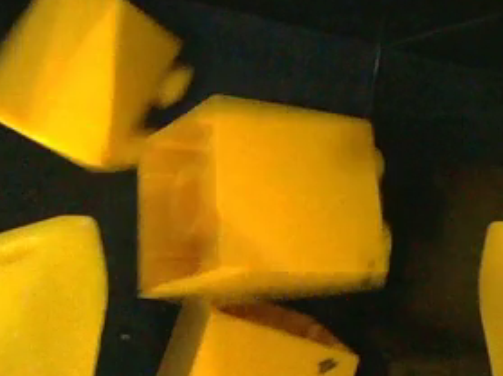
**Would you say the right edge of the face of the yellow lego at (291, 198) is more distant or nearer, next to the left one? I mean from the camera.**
more distant

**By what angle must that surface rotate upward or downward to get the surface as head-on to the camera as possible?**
turn it down by 6°

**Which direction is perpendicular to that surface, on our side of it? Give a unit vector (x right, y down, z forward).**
x=0.47, y=-0.11, z=-0.87

